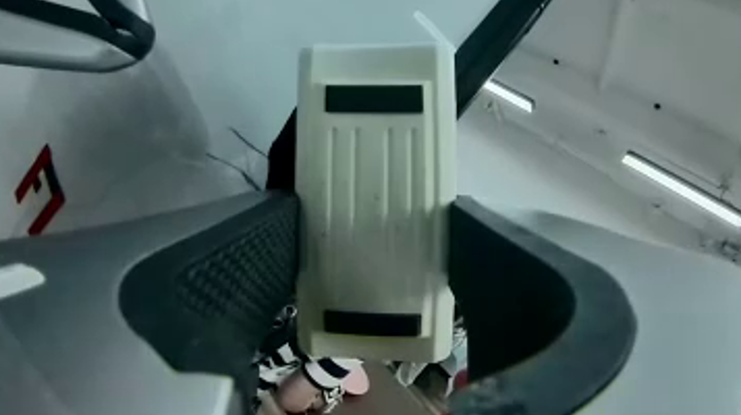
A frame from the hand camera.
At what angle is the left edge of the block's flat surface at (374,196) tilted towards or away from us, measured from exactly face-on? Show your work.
Normal (right, down, forward): (-0.11, 0.26, -0.96)
Result: Away by 6°.
